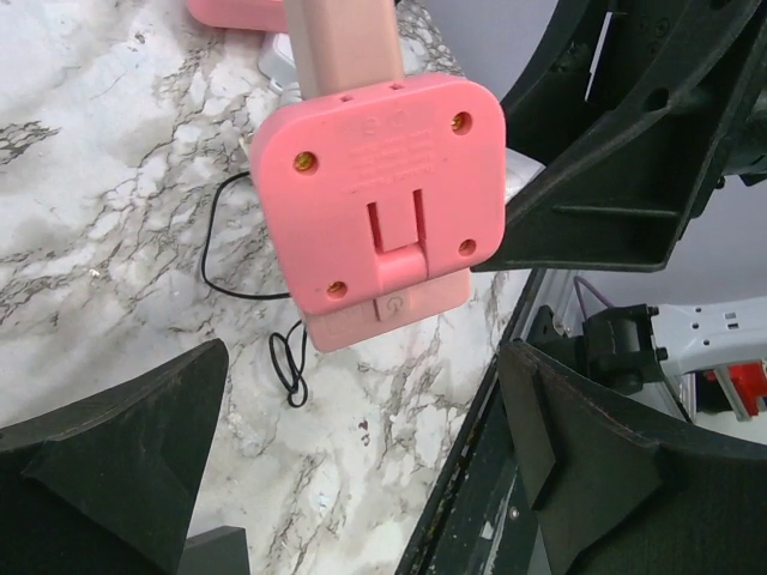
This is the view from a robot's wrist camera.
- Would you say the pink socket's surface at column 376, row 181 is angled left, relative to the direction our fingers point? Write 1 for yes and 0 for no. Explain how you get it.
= Normal (right, down, forward): [0.31, 0.50, -0.81]
Fingers: [0.00, -0.76, 0.65]
Result: 0
